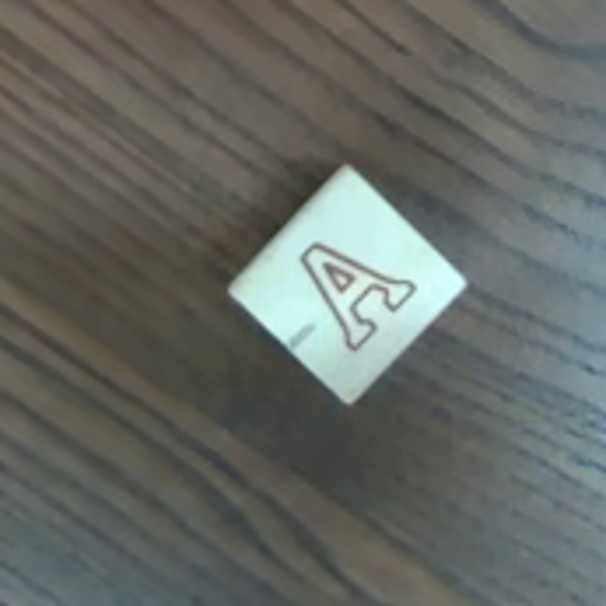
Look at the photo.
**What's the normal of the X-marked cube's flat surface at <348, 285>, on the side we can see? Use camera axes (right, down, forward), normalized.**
x=-0.08, y=0.06, z=-0.99

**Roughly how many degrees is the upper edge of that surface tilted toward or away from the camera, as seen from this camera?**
3° toward the camera.

